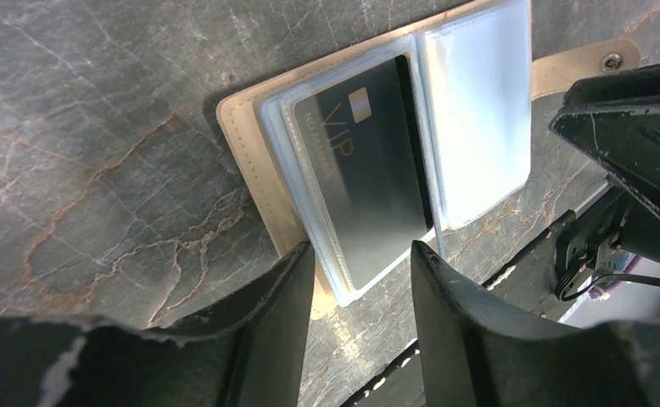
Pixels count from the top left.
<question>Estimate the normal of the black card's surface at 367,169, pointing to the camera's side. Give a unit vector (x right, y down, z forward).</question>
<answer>x=0.54, y=0.29, z=-0.79</answer>
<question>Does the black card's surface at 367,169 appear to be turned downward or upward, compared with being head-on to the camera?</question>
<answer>down</answer>
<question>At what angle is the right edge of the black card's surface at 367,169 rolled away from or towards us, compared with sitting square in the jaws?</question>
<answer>away by 38°</answer>
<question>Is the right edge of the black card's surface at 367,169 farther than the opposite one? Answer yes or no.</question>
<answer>yes</answer>
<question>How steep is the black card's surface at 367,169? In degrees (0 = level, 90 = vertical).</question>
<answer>4°</answer>
